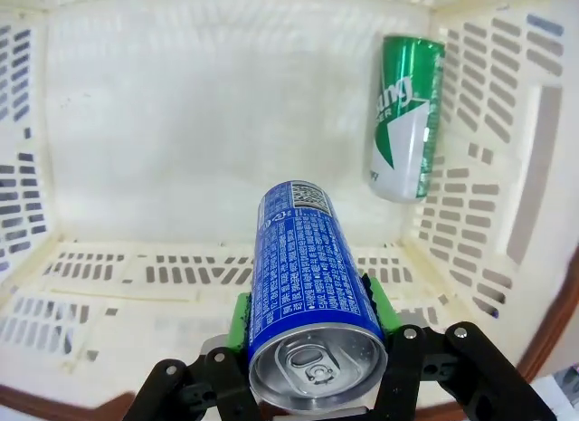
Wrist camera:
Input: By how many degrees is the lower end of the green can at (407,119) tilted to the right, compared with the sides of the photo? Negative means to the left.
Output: -5
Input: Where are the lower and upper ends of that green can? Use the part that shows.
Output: (398,202) and (412,35)
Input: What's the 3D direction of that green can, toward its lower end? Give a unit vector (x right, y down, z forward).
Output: [-0.04, 0.95, 0.32]
